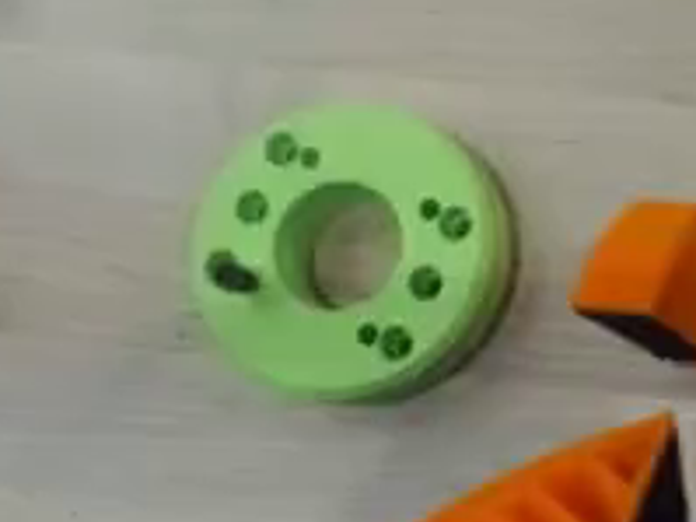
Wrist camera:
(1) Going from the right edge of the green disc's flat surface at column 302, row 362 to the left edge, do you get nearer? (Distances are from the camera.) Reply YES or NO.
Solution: NO
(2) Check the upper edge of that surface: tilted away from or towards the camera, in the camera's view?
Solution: away
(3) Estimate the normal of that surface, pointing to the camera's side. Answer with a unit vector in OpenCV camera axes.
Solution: [-0.44, -0.22, -0.87]
